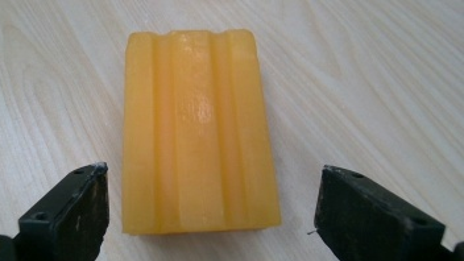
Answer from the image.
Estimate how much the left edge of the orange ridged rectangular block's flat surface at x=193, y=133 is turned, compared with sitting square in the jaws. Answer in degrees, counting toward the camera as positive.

0

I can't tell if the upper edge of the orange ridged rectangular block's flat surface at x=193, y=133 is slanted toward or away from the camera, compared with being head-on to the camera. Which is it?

Away from the camera

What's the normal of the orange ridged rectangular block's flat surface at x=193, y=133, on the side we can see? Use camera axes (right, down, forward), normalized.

(0.17, -0.37, -0.92)

